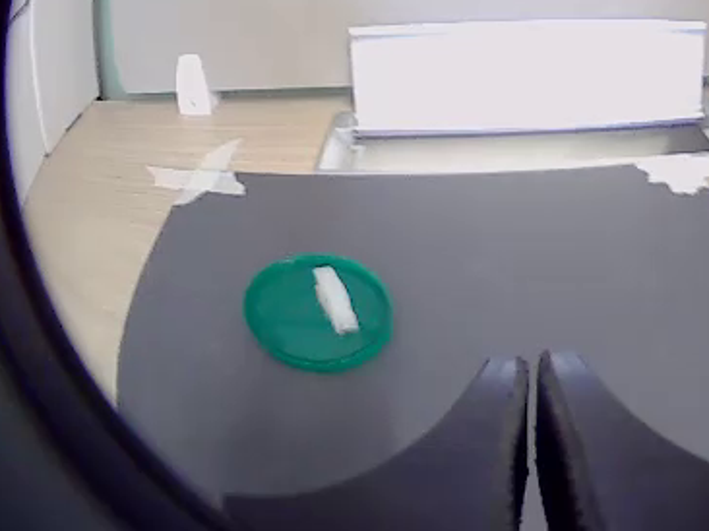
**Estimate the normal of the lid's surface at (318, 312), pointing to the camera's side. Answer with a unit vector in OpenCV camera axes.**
x=-0.15, y=-0.73, z=-0.66

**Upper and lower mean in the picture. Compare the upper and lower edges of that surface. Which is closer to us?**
the lower edge

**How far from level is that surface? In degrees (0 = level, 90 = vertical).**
2°

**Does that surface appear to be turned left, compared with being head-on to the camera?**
yep

